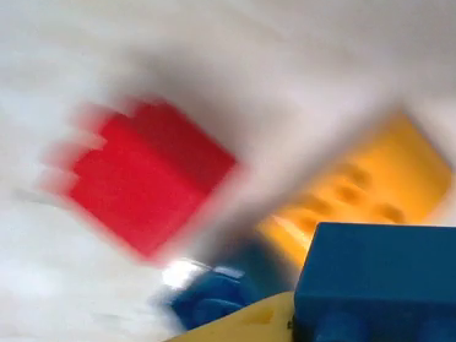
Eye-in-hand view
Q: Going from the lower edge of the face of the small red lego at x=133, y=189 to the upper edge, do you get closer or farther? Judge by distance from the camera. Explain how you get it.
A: Normal (right, down, forward): (-0.40, 0.30, -0.87)
Result: closer
